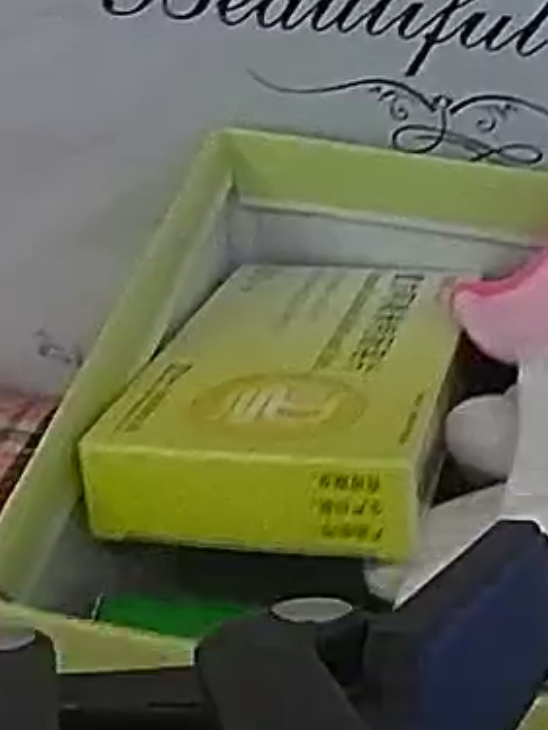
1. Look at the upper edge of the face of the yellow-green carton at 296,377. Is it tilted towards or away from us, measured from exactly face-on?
away from us
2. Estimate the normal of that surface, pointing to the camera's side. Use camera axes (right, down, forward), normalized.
(-0.04, -0.93, -0.36)
